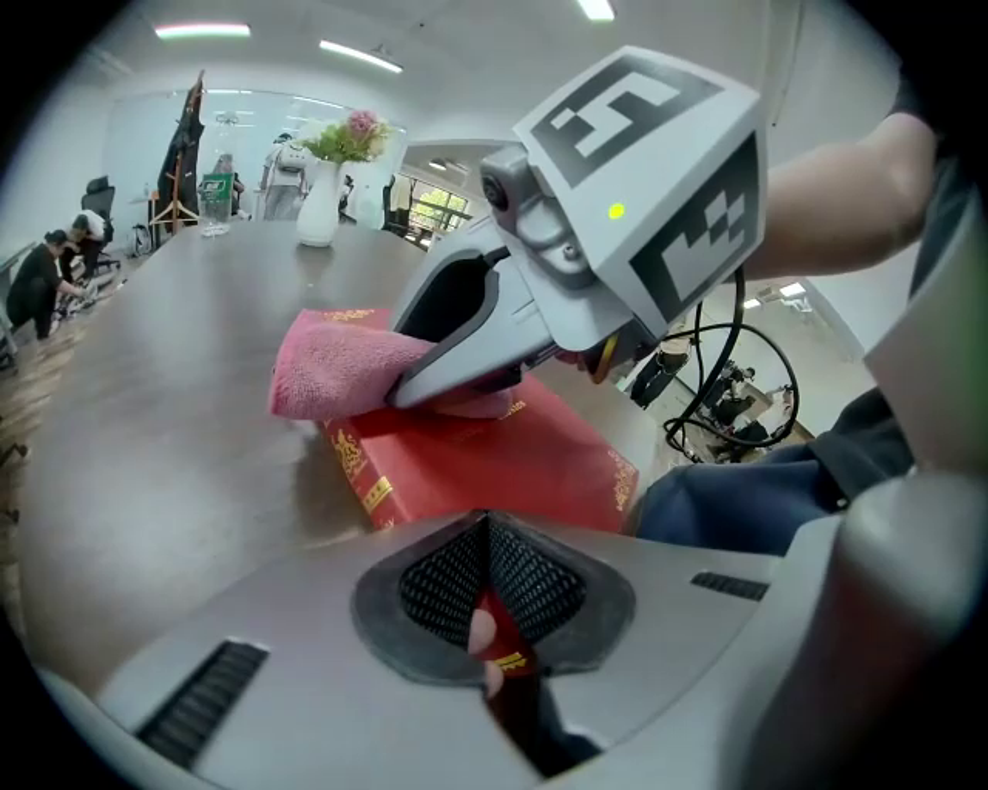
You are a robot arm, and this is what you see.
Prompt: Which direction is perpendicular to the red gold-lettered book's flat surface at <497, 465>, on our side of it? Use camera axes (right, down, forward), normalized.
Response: (0.37, -0.73, -0.57)

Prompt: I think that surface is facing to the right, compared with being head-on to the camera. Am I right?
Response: yes

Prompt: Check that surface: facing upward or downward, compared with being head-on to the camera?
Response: up

